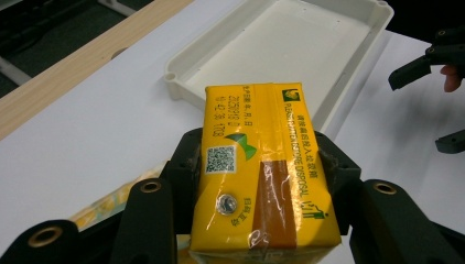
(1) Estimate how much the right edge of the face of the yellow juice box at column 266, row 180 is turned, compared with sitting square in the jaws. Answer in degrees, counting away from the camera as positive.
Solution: 1
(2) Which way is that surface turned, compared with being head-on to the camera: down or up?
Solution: Up
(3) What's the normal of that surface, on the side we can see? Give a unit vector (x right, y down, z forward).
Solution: x=0.03, y=-0.57, z=-0.82
